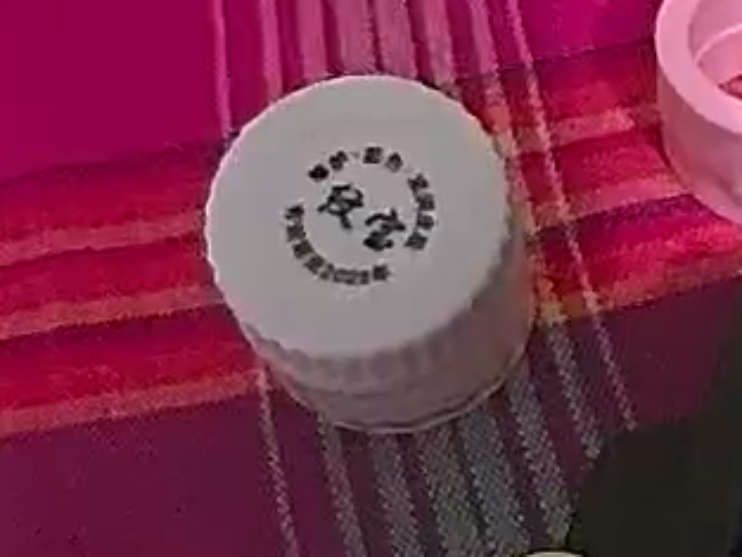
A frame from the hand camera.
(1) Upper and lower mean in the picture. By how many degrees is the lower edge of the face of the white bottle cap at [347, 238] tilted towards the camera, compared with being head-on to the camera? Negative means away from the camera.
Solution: 27
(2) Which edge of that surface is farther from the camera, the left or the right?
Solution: Left.
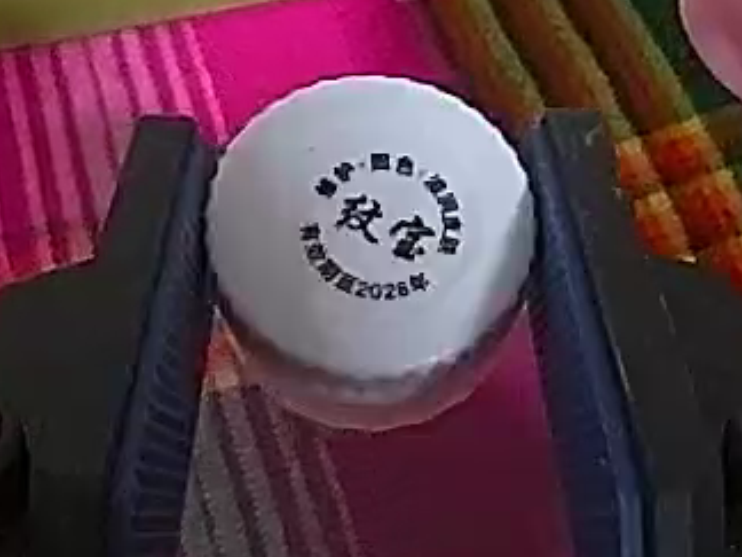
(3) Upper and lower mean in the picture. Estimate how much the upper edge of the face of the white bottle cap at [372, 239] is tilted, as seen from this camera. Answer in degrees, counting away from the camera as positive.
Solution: 19
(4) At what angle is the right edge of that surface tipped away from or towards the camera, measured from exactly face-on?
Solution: 4 degrees away.
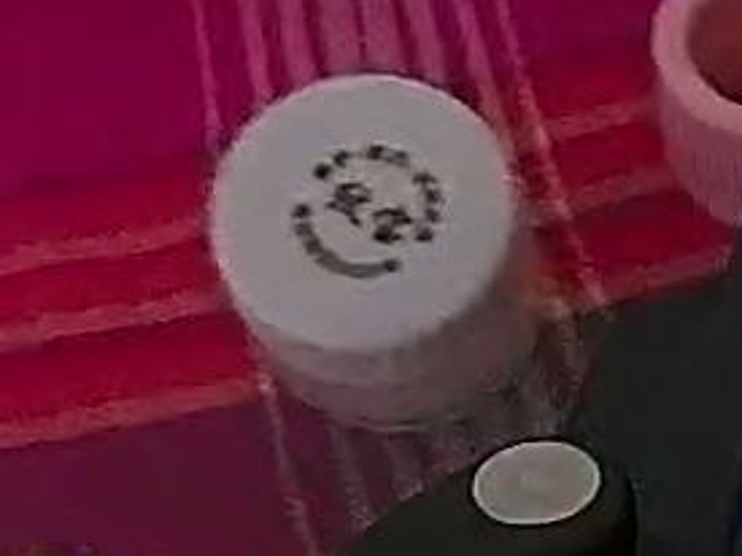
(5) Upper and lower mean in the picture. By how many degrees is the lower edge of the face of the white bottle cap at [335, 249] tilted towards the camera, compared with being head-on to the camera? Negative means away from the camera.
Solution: 27
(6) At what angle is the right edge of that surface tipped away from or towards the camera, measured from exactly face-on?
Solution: 13 degrees towards.
